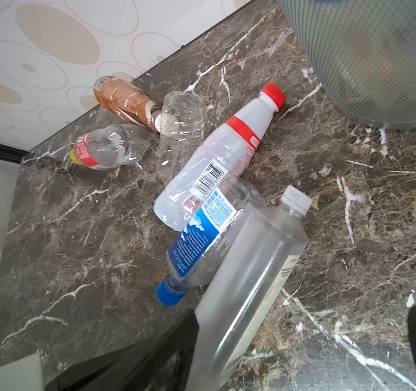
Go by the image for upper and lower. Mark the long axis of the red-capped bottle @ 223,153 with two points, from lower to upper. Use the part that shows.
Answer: 160,220 and 282,91
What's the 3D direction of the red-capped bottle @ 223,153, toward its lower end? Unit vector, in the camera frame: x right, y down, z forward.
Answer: x=-0.66, y=0.73, z=0.15
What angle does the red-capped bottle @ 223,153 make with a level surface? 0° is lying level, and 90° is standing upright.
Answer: 12 degrees
